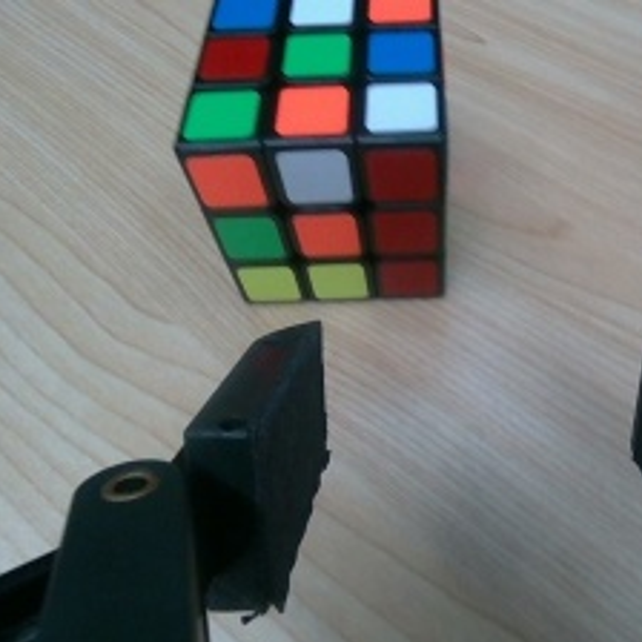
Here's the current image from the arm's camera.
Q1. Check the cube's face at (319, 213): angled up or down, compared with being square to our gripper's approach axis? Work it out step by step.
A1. Normal (right, down, forward): (-0.07, 0.84, -0.54)
Fingers: (0.15, -0.27, 0.95)
Result: Down

